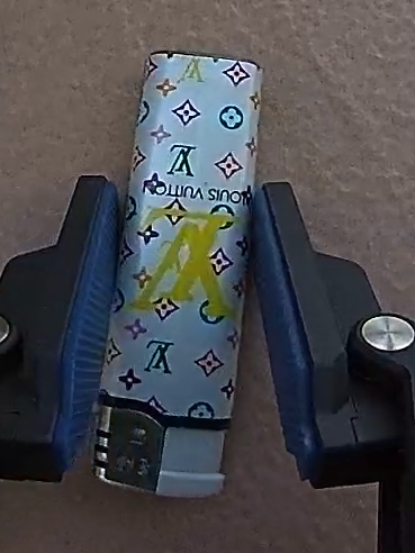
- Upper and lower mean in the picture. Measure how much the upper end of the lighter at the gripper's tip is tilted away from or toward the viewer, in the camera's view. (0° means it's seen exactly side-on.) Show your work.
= Ends: upper (x=203, y=55); lower (x=154, y=496)
Axis, lower to upper (right, down, forward): [0.10, -0.99, 0.07]
Result: 4 deg away
